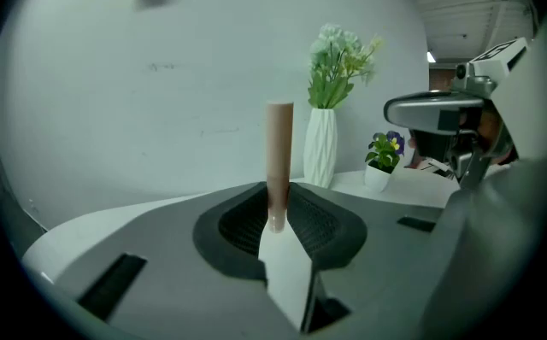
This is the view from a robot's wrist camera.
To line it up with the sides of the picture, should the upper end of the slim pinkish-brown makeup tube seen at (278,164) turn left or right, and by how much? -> Turn it left by 1°
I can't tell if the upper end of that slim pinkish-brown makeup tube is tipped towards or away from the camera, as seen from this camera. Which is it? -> Towards the camera
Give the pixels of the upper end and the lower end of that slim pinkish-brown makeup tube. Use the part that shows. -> (278,102) and (277,231)
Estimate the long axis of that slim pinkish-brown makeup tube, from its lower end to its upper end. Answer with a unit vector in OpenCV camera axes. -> [-0.01, -0.80, -0.59]
